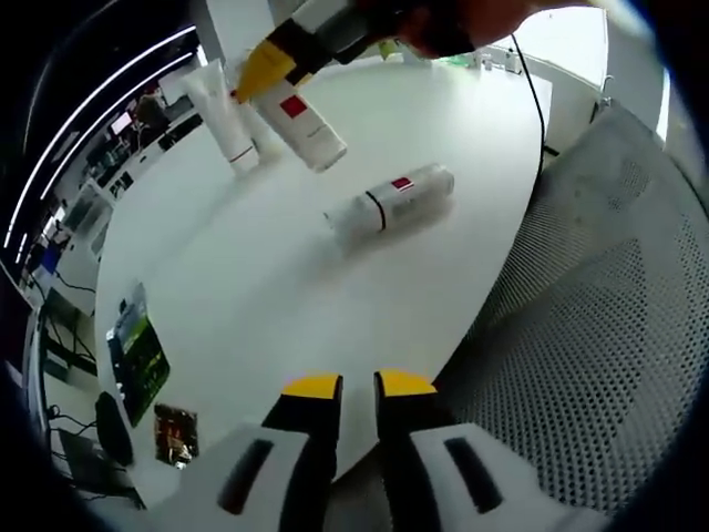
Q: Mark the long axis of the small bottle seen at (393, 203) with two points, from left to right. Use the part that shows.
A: (333, 232) and (453, 177)
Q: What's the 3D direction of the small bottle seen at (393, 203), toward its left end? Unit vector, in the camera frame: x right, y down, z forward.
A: [-0.88, 0.46, -0.10]
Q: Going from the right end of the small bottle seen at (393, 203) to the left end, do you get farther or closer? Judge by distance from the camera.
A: Closer.
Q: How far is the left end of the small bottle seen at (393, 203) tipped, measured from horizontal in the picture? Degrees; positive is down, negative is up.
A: 25
